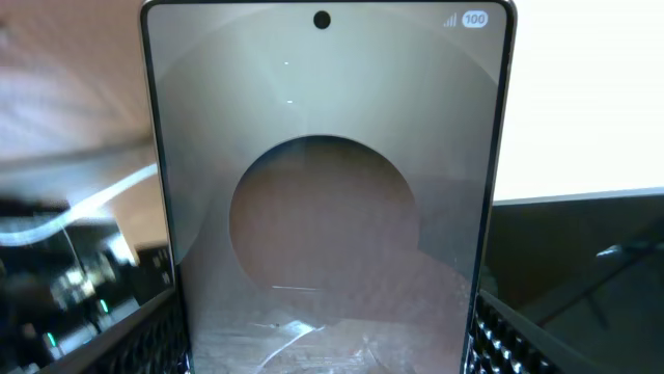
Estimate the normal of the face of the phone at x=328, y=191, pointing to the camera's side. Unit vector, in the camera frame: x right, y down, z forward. x=-0.03, y=0.27, z=-0.96
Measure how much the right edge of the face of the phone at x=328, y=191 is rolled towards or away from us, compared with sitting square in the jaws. towards by 1°
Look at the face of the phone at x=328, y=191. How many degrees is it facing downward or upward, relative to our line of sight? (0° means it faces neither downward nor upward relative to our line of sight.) down by 16°
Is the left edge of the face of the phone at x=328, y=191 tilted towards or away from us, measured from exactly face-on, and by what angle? away by 2°
